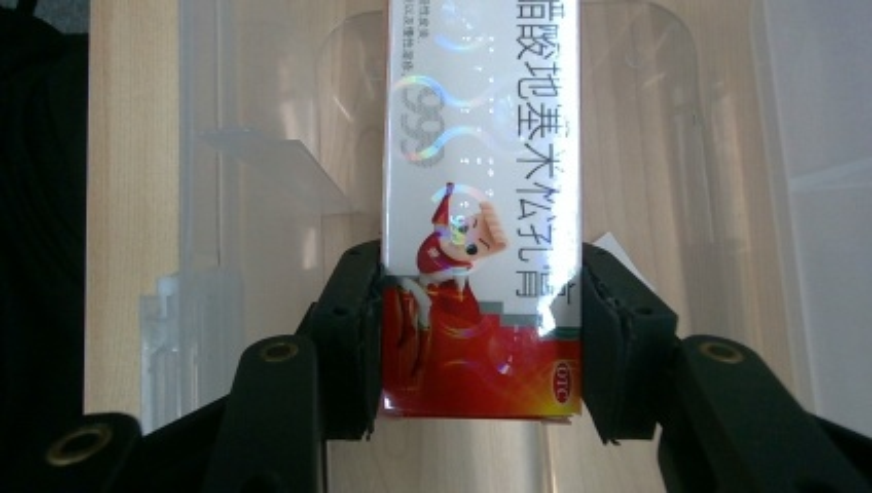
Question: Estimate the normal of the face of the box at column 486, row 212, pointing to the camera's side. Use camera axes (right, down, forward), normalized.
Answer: x=-0.05, y=-0.05, z=-1.00

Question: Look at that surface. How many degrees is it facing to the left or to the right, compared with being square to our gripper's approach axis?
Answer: Left by 4°.

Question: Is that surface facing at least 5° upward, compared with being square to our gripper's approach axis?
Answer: Yes.

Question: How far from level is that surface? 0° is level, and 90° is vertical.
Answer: 5°.

